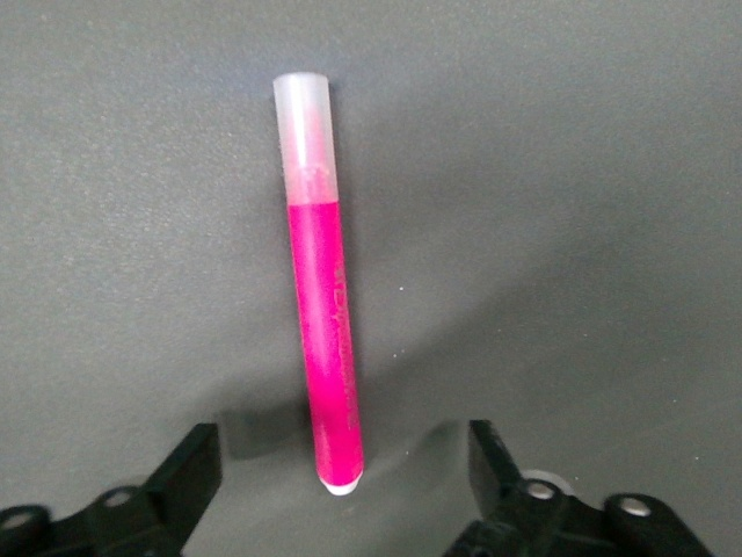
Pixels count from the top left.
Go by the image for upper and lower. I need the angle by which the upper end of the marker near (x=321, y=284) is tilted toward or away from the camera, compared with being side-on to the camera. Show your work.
Ends: upper (x=300, y=73); lower (x=342, y=495)
Axis, lower to upper (right, down, forward): (-0.08, -0.98, -0.17)
Result: 12° toward
